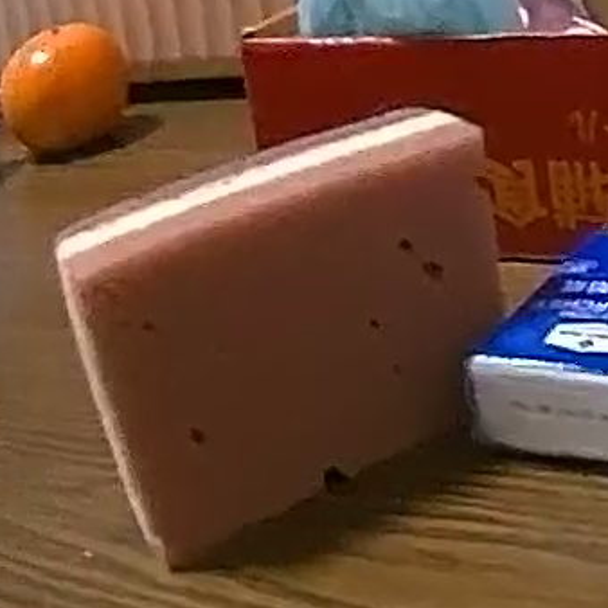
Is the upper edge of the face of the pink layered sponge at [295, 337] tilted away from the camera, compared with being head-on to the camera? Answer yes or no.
no

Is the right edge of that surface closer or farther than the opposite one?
farther

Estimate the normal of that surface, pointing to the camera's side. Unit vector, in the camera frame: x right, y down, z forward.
[0.42, 0.29, -0.86]

